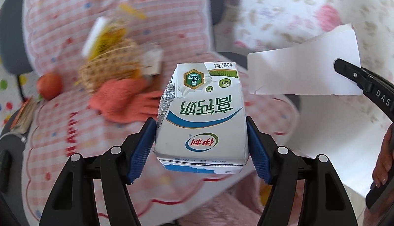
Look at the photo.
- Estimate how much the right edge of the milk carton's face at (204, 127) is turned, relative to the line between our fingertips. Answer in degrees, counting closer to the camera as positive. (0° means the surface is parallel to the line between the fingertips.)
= 8
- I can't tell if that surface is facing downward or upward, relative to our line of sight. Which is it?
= up
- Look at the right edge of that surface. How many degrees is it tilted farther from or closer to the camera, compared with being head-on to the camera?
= closer by 7°
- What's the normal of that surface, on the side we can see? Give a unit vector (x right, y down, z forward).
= (-0.13, -0.66, -0.74)
